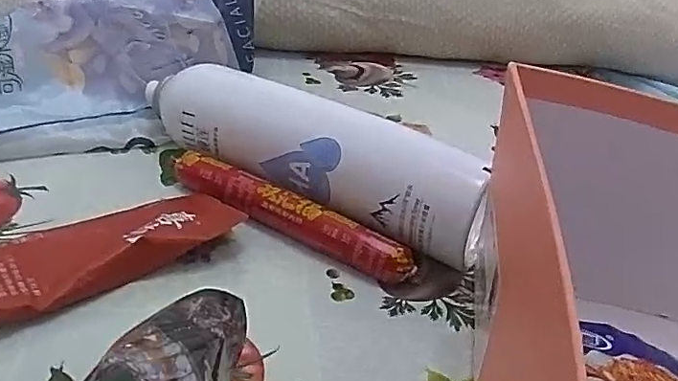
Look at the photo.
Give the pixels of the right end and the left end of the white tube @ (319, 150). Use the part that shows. (485, 226) and (147, 86)
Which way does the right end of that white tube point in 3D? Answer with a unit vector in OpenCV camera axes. [0.83, 0.36, -0.41]
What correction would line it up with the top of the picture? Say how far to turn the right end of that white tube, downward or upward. turn it 23 deg up
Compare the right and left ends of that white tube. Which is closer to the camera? right
